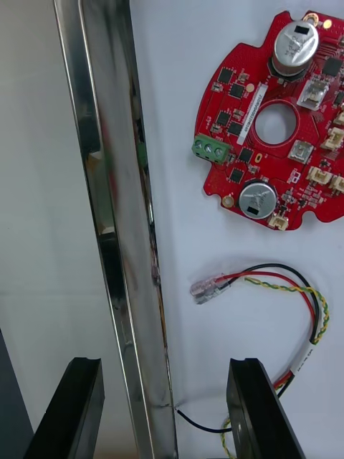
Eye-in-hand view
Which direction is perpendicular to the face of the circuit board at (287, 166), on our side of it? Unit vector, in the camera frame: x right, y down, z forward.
(-0.28, 0.21, -0.94)
